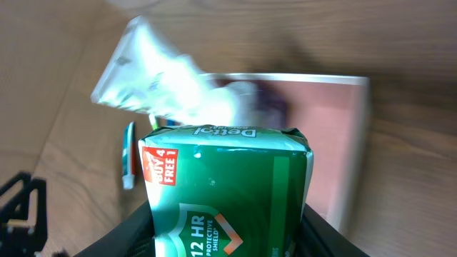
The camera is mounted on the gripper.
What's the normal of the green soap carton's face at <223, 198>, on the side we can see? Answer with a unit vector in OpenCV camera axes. (-0.10, 0.19, -0.98)
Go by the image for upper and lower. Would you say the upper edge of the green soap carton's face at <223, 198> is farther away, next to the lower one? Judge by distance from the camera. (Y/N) N
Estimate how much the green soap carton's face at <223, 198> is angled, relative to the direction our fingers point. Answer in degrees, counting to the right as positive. -6
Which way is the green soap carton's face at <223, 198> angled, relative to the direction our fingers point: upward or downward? Up.
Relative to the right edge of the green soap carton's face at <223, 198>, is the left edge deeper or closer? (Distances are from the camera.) Deeper.
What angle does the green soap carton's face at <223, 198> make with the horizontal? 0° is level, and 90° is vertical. 38 degrees.
